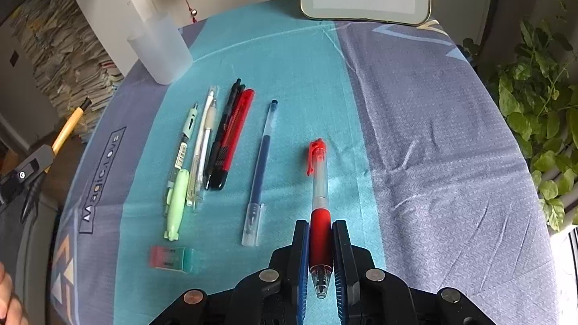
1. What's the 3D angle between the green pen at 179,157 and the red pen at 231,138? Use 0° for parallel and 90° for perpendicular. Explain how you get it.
Ends: lower 164,213; upper 197,103
Axis, upper to lower (right, down, forward): [-0.02, 0.83, -0.56]
Other ends: upper 250,88; lower 215,189
Other axis, lower to upper: [0.13, -0.82, 0.55]
Result: 6°
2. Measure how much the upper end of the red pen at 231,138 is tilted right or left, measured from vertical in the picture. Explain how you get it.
Ends: upper 250,88; lower 215,189
Result: right by 19°
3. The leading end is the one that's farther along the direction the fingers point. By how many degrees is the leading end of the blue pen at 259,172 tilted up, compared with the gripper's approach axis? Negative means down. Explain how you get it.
Ends: upper 274,99; lower 248,246
Axis, lower to upper (right, down, forward): [0.11, -0.85, 0.52]
Fingers: [0.12, -0.25, 0.96]
Result: 43
